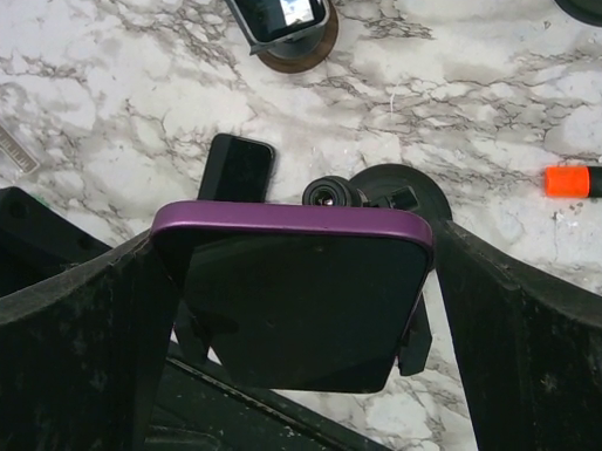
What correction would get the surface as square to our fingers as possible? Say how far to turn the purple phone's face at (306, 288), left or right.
Turn it 2 degrees right
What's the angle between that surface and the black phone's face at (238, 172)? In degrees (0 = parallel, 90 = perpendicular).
53 degrees
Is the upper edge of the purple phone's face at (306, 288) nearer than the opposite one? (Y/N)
Y
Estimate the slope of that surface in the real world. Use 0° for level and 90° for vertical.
54 degrees
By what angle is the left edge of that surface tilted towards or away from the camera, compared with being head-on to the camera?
7 degrees away
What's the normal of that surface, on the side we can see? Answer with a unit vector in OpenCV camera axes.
x=-0.07, y=0.80, z=-0.60
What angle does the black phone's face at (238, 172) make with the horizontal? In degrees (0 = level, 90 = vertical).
2 degrees
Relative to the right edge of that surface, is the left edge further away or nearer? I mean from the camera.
Further away
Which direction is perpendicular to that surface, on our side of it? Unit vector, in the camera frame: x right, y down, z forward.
x=-0.29, y=0.02, z=-0.96
